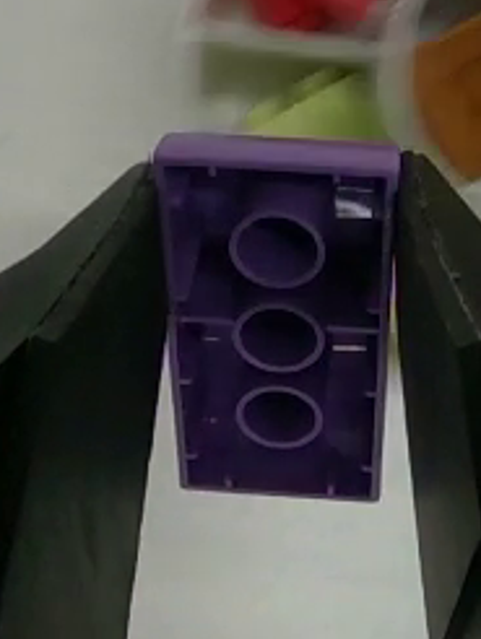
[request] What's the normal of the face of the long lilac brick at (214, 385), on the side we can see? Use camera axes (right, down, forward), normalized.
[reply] x=-0.07, y=0.63, z=-0.77
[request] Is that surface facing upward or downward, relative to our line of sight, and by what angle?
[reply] 43° downward
